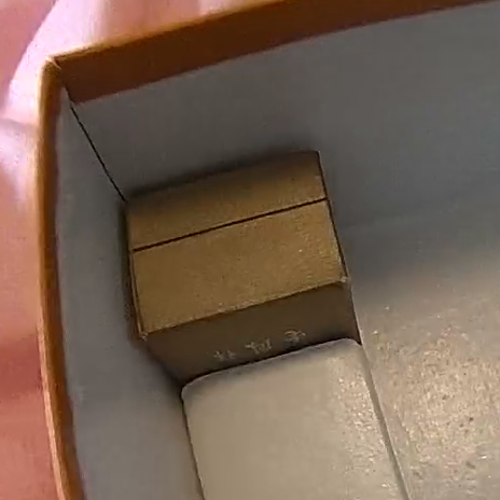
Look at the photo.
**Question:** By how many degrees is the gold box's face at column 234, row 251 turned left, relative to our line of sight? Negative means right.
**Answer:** 11

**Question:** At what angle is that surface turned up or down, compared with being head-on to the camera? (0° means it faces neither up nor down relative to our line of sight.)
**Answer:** 25° up.

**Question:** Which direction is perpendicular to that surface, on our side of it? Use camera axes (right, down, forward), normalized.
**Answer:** (-0.16, -0.42, -0.89)

